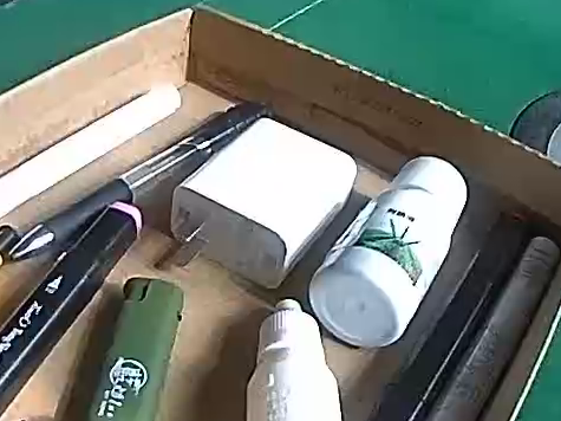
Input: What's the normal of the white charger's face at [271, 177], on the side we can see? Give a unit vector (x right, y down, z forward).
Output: x=0.18, y=-0.73, z=-0.66
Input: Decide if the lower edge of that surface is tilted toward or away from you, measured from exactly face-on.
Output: Toward
